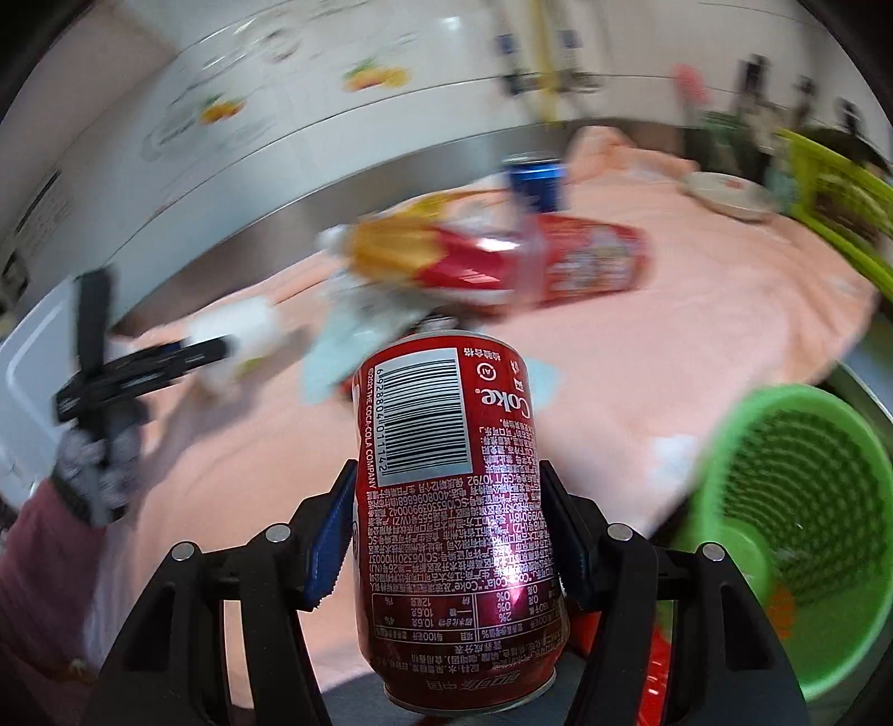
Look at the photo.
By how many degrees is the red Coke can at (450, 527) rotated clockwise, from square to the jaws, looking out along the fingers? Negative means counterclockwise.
-8
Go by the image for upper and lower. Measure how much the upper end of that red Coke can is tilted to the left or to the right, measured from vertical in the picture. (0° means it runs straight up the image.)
7 deg to the left
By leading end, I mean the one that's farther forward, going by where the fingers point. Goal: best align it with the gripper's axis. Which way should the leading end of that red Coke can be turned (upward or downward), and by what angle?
turn it 48 deg downward
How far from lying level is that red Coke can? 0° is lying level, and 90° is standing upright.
17 deg
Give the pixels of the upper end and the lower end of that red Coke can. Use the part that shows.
(429, 334) and (473, 714)
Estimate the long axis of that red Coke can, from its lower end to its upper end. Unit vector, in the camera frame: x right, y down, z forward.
(-0.11, -0.86, 0.50)
